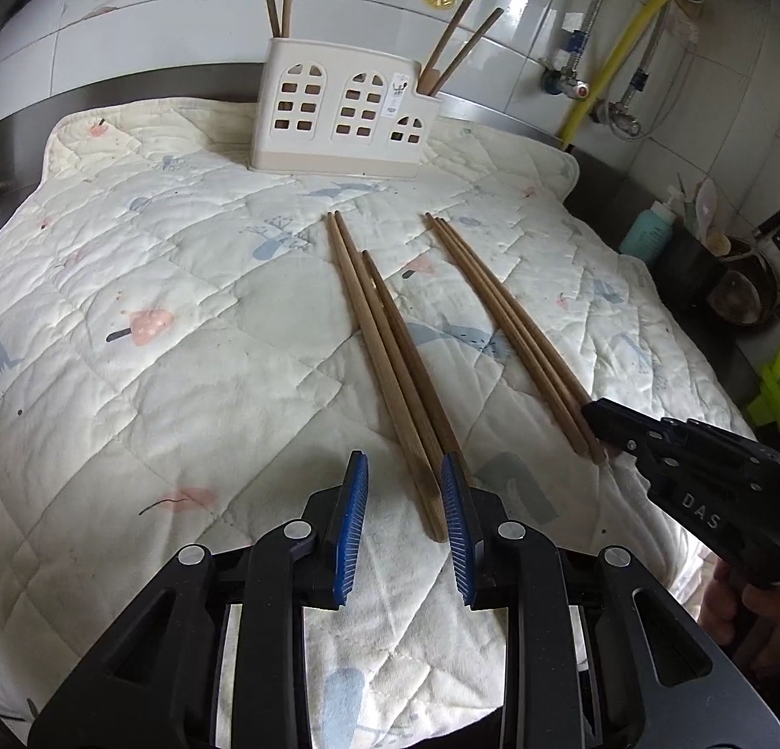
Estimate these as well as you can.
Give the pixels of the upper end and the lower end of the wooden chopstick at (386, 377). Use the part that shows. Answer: (329, 213) and (446, 539)
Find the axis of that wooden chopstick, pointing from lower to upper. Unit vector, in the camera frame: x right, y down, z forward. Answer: x=-0.29, y=-0.78, z=0.55
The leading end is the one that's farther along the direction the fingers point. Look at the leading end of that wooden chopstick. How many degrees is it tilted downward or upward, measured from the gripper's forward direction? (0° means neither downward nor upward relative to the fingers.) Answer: 40° up
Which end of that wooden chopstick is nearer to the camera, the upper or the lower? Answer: lower
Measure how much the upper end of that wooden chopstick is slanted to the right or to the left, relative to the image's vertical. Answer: 20° left
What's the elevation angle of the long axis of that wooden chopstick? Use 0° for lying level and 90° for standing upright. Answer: 1°
